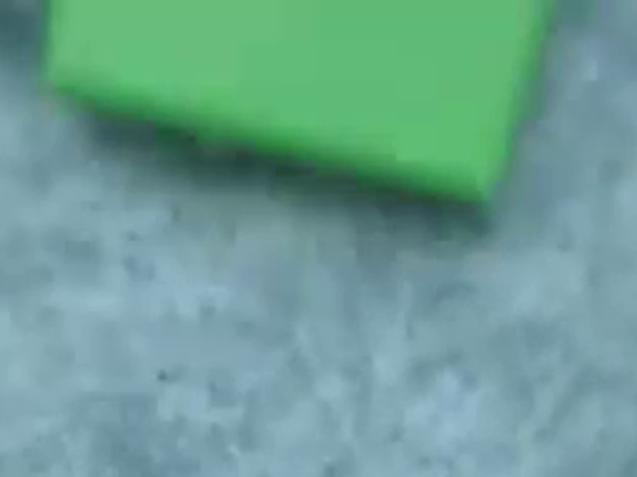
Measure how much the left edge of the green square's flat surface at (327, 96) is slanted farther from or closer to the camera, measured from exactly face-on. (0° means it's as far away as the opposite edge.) 3 deg closer
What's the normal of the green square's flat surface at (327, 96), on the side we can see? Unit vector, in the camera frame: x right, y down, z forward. [0.05, 0.12, -0.99]
